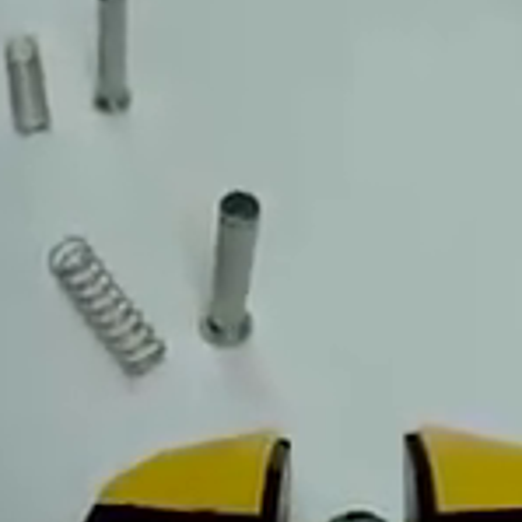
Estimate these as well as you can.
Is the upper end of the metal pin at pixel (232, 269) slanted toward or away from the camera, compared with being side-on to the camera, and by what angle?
Toward by 51 degrees.
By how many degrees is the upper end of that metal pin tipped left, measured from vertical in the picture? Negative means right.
-6
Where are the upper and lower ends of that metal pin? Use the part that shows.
(241, 193) and (224, 346)
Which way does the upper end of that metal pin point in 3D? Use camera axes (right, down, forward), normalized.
x=0.10, y=-0.64, z=-0.76
